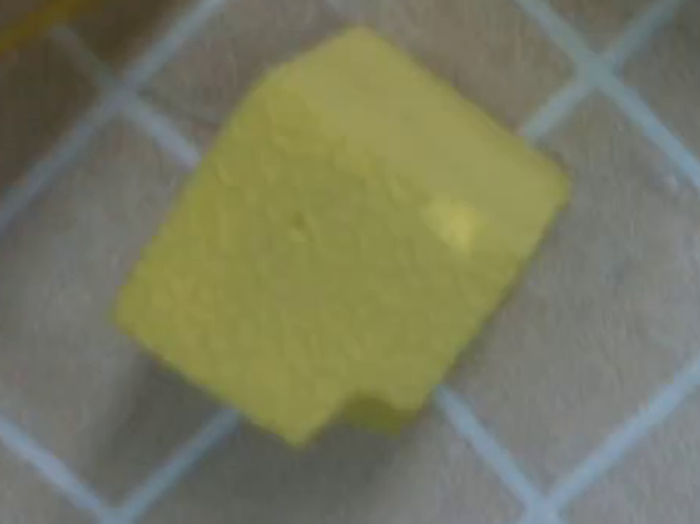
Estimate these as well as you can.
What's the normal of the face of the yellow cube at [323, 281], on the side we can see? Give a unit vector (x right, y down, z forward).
[-0.33, 0.22, -0.92]
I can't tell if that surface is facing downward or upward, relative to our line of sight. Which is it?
down
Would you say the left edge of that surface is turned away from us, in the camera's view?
yes
